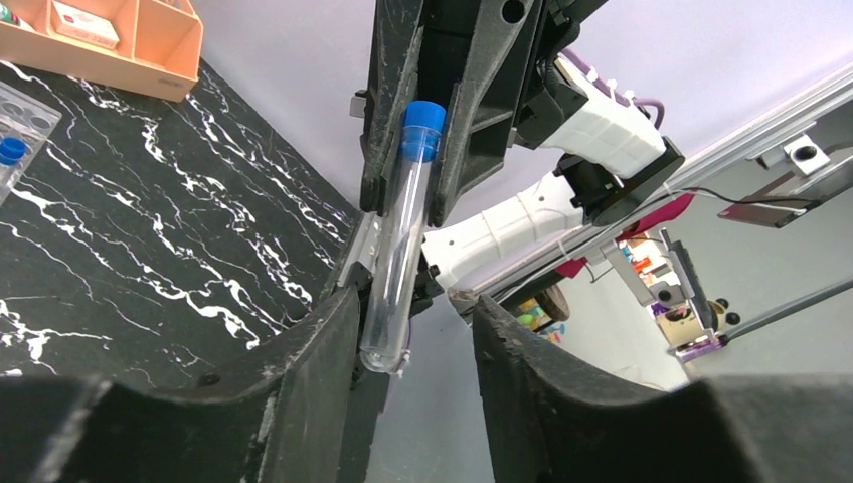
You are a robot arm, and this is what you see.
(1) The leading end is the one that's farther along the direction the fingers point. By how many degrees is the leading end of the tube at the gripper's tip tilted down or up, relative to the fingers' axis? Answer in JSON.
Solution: {"direction": "up", "degrees": 35}
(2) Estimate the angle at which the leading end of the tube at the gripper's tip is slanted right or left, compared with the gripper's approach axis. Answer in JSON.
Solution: {"direction": "right", "degrees": 12}
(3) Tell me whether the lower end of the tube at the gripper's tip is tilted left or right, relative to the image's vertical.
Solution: left
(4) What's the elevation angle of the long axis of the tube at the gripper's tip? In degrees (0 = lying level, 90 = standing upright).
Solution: 38°
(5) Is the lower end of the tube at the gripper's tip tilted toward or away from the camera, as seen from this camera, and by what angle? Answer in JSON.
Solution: {"direction": "toward", "degrees": 6}
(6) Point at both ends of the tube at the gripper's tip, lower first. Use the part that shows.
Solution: <378, 372> and <426, 101>
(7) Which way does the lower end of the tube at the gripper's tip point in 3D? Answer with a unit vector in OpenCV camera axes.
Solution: [-0.17, 0.98, -0.09]
